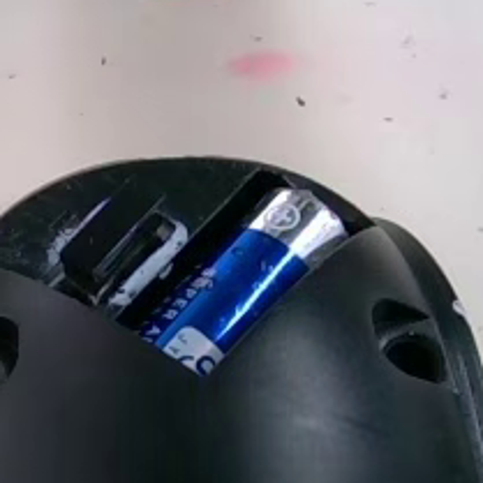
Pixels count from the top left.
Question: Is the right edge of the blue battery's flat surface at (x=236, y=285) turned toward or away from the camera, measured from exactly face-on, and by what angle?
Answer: Away by 5°

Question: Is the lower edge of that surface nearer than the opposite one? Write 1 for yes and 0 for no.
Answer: 1

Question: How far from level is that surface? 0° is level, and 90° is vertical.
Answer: 15°

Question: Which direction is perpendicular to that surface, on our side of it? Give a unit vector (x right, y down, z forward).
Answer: [0.06, -0.77, -0.63]

